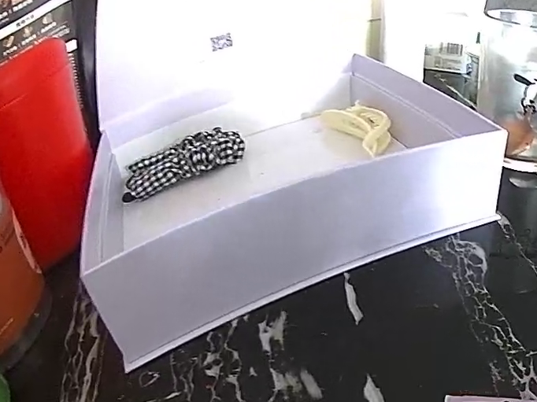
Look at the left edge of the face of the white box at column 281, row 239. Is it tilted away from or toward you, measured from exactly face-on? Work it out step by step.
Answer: Normal (right, down, forward): (0.26, 0.41, -0.87)
Result: Toward
